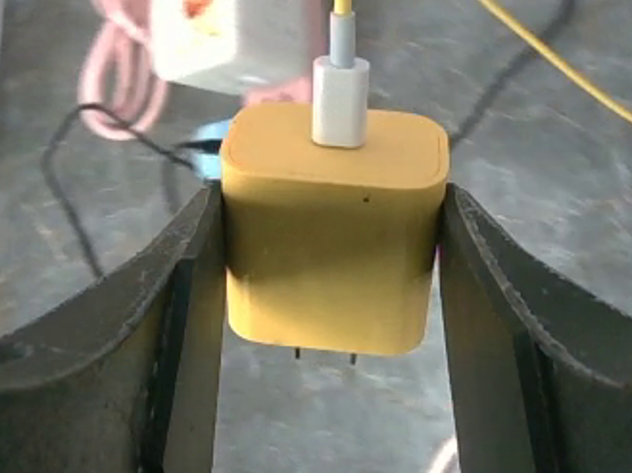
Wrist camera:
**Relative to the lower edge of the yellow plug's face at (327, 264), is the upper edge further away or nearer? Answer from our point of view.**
Nearer.

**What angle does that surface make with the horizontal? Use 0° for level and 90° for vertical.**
43 deg.

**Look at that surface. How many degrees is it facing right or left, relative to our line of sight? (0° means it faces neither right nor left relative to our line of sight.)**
8 deg left.

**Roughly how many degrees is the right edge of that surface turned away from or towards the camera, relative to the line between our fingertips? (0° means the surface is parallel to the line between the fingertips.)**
6 deg towards.

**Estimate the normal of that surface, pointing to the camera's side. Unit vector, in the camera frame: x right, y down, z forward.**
x=-0.13, y=0.61, z=-0.78

